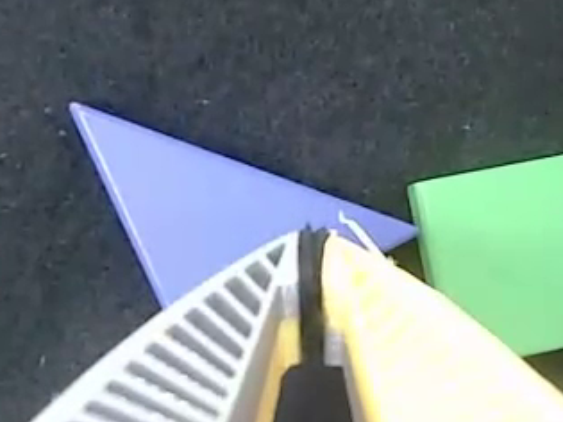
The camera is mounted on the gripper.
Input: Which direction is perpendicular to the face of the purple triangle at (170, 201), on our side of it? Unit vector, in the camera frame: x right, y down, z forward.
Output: x=0.01, y=-0.08, z=-1.00
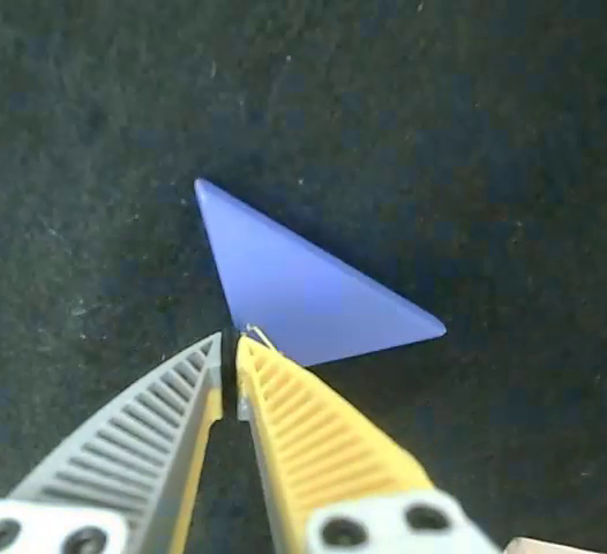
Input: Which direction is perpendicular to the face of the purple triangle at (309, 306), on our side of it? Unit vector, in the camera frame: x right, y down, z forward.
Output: x=-0.02, y=0.44, z=-0.90
